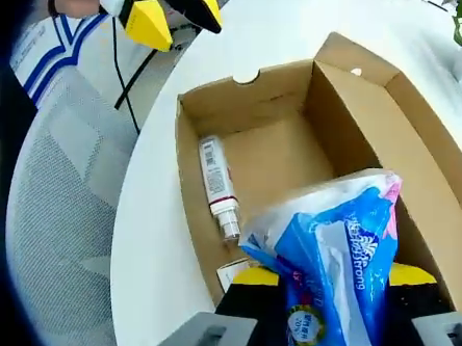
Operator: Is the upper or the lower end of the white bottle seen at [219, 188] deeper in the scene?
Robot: The upper end
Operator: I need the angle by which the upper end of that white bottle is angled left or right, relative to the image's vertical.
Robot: Left by 14°
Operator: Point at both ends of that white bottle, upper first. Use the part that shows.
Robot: [209, 136] and [234, 239]
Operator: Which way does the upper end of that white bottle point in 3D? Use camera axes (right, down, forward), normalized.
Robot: (-0.24, -0.88, 0.40)
